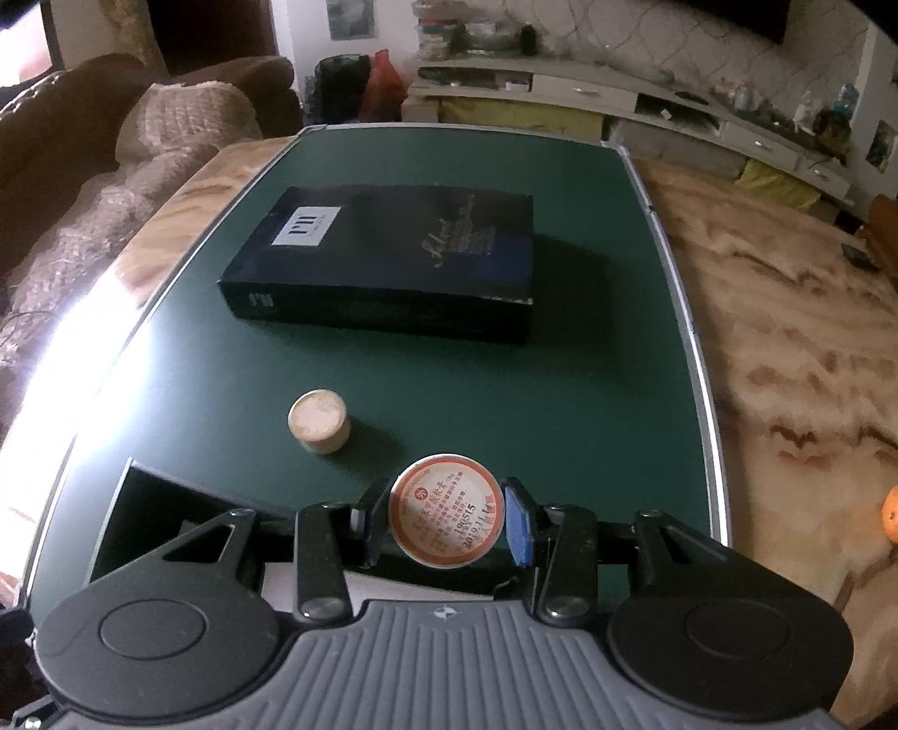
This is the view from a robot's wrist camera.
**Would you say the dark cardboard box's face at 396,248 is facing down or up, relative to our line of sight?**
Up

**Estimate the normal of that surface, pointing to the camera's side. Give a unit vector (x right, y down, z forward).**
[-0.01, -0.59, -0.81]

